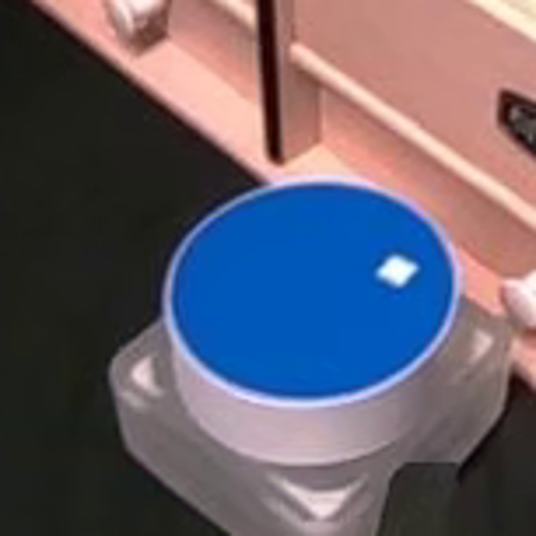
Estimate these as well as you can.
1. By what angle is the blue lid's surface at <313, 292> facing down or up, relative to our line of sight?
up by 39 deg
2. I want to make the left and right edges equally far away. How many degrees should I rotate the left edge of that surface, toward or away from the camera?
turn it toward the camera by 5 deg
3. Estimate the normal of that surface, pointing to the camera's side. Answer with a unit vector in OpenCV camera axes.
x=-0.09, y=-0.64, z=-0.77
